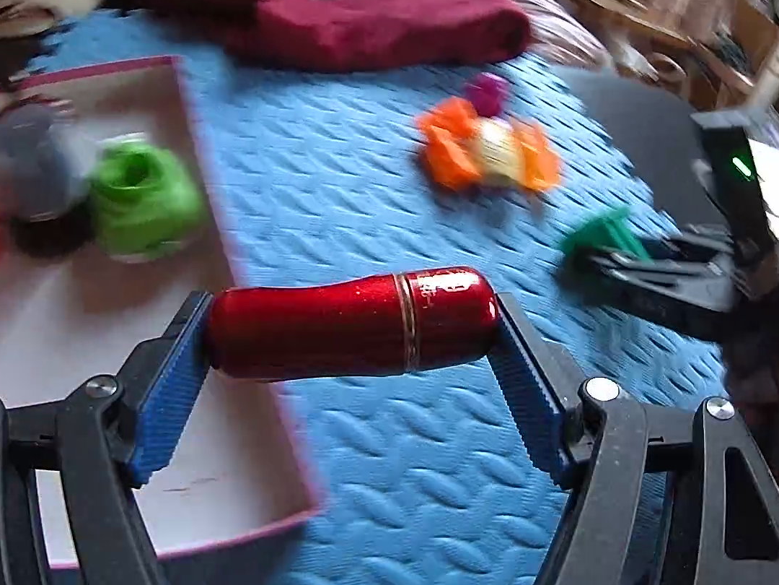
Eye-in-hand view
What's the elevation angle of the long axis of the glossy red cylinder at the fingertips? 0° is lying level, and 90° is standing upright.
13 degrees
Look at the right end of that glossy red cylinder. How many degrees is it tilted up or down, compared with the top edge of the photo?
up by 7 degrees
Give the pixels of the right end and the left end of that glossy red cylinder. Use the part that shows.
<497, 306> and <206, 341>
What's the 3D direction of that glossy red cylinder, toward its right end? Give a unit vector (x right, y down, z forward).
x=0.98, y=-0.13, z=0.13
